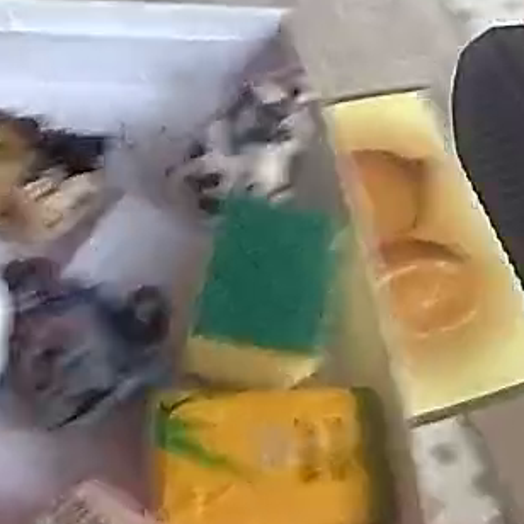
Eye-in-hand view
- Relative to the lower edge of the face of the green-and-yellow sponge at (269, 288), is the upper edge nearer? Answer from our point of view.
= No
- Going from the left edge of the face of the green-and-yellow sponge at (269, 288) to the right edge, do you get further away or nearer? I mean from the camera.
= Further away
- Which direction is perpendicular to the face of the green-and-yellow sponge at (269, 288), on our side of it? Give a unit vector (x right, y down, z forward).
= x=0.22, y=-0.46, z=-0.86
